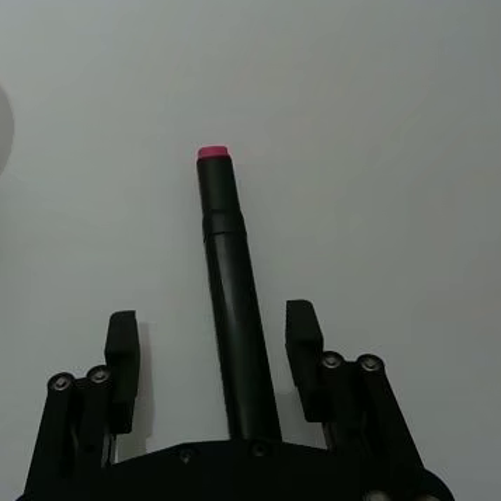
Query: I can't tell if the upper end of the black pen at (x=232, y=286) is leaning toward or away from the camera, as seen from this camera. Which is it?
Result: Away from the camera.
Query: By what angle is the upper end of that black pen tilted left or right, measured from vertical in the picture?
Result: Left by 8 degrees.
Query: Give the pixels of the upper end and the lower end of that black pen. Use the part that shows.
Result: (x=212, y=145) and (x=254, y=443)
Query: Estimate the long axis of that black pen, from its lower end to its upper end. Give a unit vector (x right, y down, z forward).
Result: [-0.14, -0.92, 0.38]
